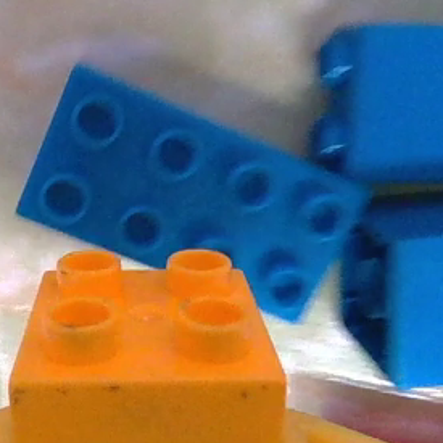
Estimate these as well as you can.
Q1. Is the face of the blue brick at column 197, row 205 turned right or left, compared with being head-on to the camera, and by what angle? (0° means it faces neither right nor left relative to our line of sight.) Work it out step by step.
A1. Normal (right, down, forward): [0.18, 0.21, -0.96]
Result: 8 degrees right

